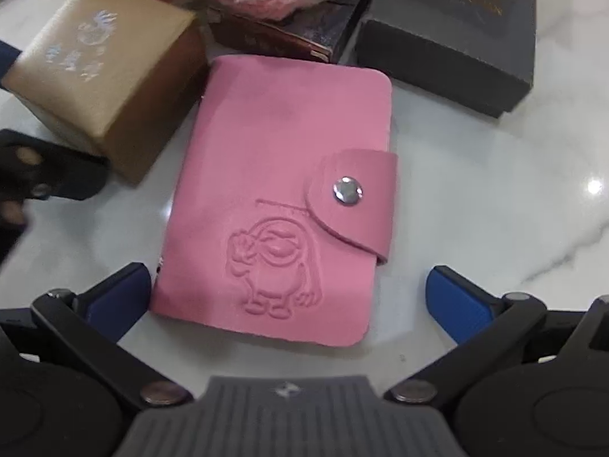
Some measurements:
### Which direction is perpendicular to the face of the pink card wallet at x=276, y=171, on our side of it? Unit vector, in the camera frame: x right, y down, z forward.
[-0.03, -0.20, -0.98]

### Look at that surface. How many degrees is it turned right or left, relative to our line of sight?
5° left

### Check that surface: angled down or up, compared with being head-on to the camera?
up

